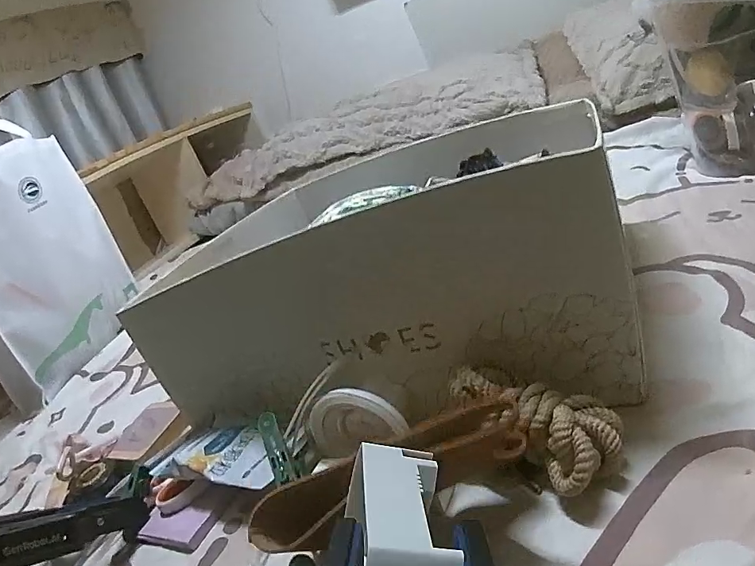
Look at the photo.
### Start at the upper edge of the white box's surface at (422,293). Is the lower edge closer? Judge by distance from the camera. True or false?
false

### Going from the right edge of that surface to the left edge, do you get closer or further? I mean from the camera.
further

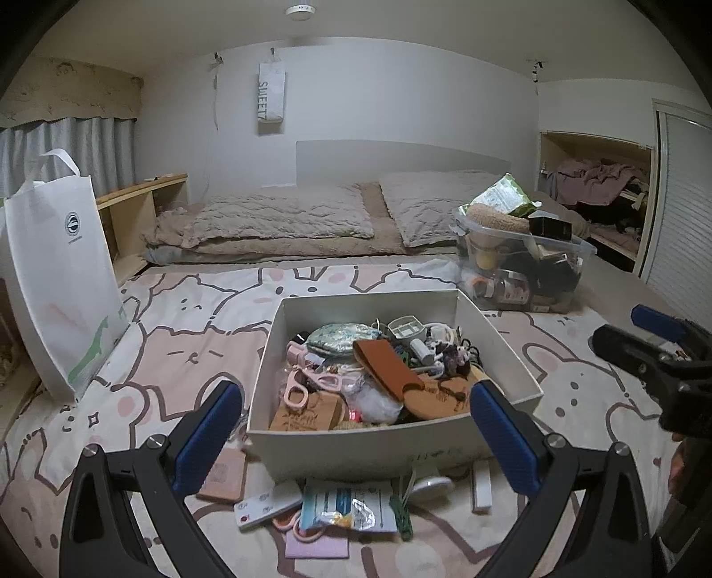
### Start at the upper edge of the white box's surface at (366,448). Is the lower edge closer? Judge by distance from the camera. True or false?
false

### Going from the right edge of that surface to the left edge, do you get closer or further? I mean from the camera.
closer

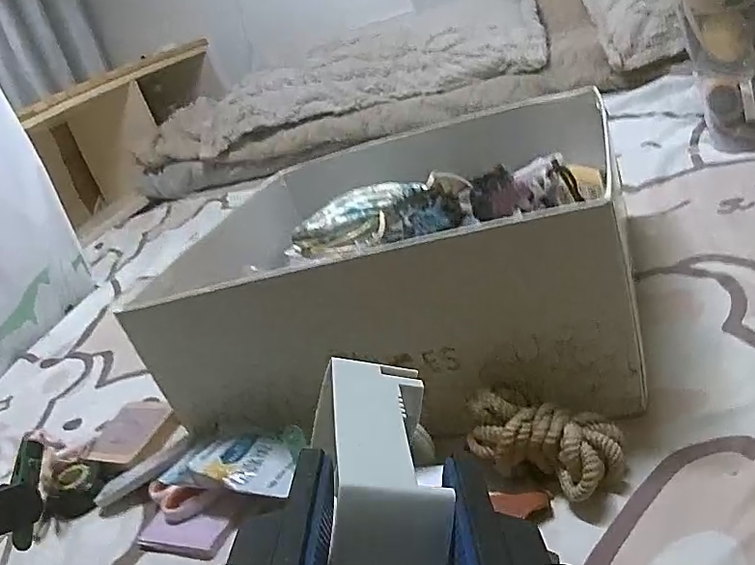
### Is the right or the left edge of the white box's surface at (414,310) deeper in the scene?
left

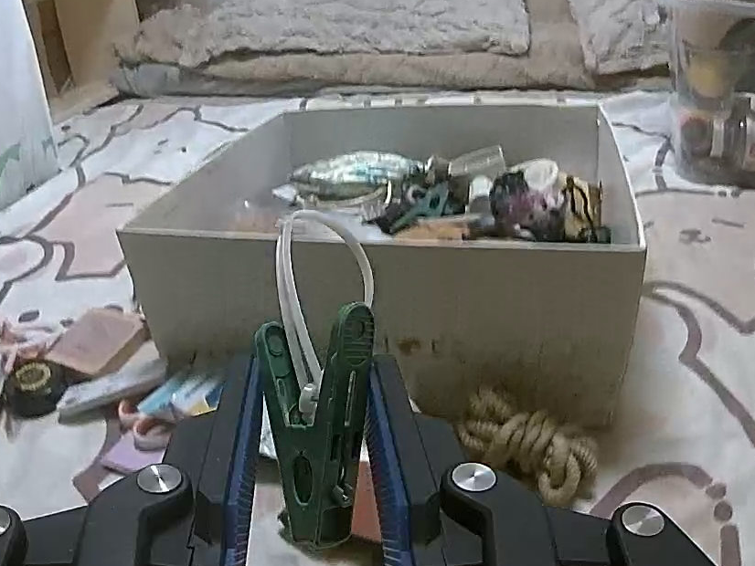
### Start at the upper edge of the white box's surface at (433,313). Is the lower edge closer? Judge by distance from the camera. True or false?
false

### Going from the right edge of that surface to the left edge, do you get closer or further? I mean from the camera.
further

